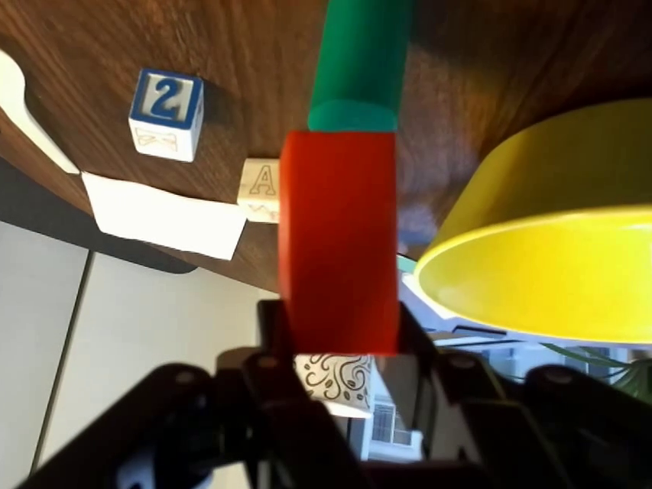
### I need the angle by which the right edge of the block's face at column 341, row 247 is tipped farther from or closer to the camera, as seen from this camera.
farther from the camera by 8°

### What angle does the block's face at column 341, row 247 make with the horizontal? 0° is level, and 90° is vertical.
77°

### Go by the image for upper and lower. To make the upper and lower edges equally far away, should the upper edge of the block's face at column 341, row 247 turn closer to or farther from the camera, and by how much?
turn it closer to the camera by 7°

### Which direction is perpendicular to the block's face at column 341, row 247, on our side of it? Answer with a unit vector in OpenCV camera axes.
x=0.11, y=-0.13, z=-0.98

